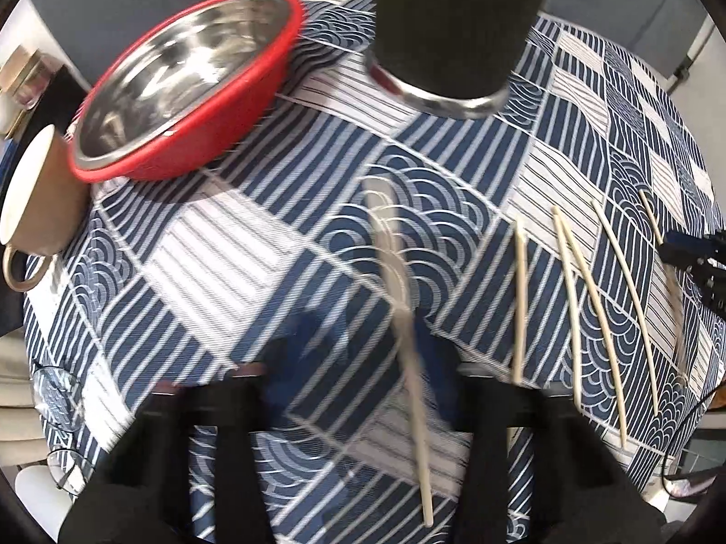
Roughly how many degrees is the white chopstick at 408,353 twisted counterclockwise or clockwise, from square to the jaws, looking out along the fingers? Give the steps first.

Ends: upper 376,175; lower 429,527
Axis, lower to upper (right, down, forward): [-0.15, -0.97, 0.20]
Fingers: [-0.02, -0.35, 0.94]
Result: 10 degrees counterclockwise.

